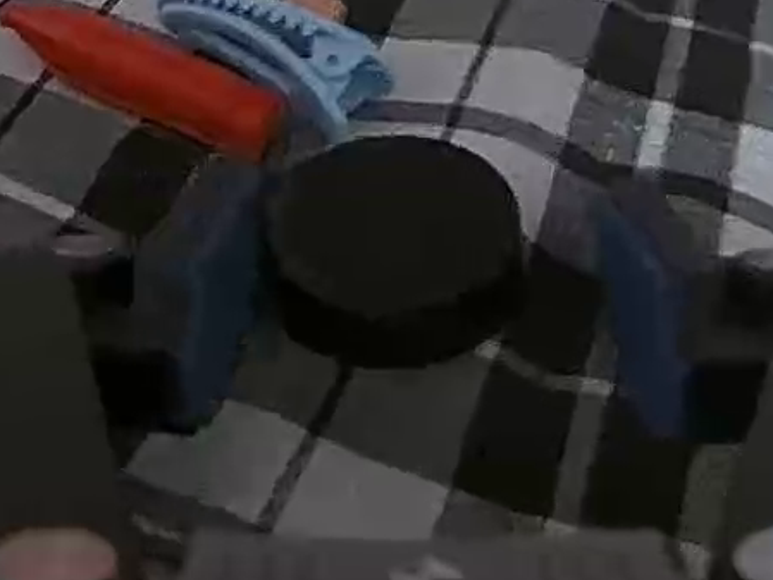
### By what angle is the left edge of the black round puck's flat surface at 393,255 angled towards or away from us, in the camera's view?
1° away

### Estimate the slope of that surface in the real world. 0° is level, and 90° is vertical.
34°

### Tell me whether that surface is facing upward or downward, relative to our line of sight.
Up

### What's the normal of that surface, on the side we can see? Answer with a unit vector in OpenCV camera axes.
[-0.02, -0.16, -0.99]

